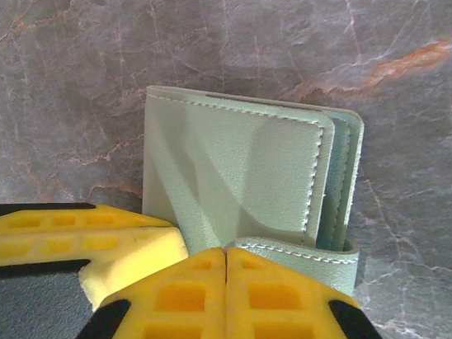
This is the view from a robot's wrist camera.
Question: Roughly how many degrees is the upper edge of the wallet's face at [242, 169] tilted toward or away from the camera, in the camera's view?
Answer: Toward the camera by 12 degrees.

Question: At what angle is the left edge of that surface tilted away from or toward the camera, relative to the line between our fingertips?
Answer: Away from the camera by 31 degrees.

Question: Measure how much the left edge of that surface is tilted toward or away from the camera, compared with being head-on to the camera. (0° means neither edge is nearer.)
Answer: Away from the camera by 29 degrees.

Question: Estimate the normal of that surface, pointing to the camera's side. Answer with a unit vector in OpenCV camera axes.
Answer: x=-0.52, y=0.18, z=-0.84

